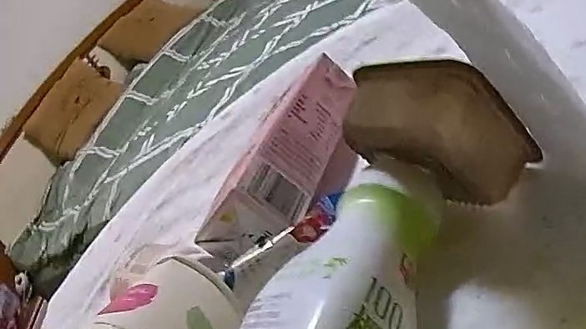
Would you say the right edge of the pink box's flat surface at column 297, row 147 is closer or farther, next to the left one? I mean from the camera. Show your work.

Normal (right, down, forward): [0.53, -0.51, -0.68]
Result: farther

